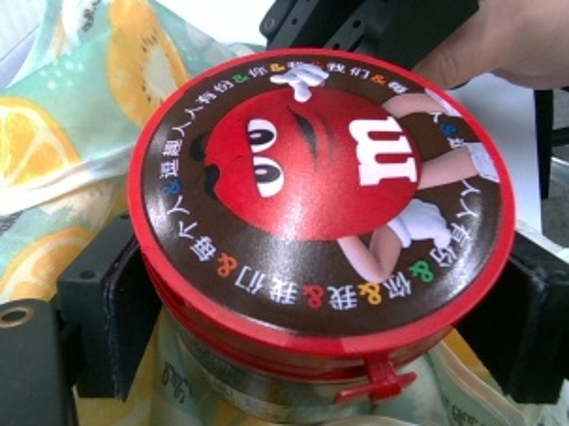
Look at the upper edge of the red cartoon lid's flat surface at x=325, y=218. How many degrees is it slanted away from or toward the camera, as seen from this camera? 32 degrees away from the camera.
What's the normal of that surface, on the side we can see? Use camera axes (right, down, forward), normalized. x=0.07, y=-0.53, z=-0.84
